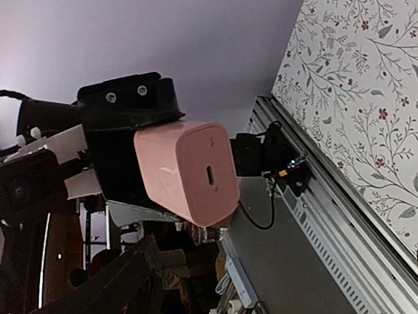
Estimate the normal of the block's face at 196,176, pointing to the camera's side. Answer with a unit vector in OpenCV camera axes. x=0.48, y=0.17, z=-0.86
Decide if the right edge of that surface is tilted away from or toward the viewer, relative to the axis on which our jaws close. Away
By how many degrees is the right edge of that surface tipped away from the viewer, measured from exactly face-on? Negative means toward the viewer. 27
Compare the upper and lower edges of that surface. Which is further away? Lower
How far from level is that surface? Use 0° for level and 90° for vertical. 79°
